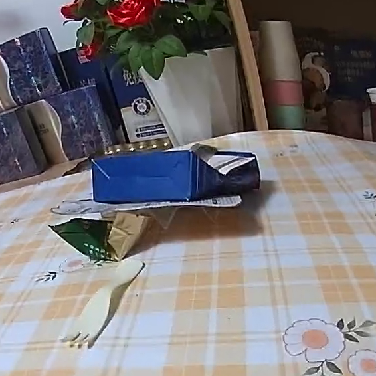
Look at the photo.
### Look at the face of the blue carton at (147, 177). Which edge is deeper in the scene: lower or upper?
upper

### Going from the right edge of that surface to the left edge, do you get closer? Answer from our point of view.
no

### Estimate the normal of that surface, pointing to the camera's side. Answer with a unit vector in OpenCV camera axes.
[-0.50, -0.13, -0.86]

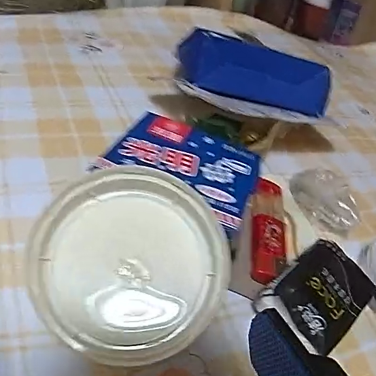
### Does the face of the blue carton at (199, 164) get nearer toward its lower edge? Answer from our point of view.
yes

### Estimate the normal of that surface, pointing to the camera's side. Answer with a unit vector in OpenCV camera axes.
[0.25, -0.76, -0.61]

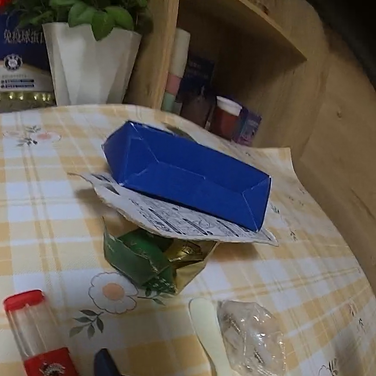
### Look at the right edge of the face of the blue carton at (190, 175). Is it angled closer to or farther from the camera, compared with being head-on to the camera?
farther

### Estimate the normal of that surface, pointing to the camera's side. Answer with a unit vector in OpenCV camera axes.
[0.29, 0.03, -0.96]

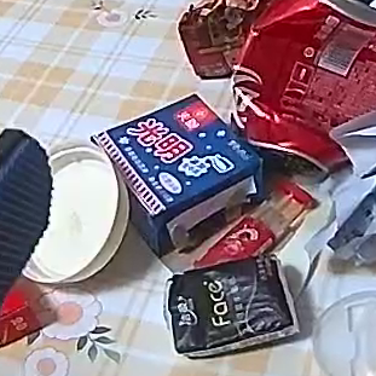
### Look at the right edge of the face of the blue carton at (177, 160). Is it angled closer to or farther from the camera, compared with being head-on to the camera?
closer

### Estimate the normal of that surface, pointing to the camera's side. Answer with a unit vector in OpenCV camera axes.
[-0.13, -0.70, -0.71]

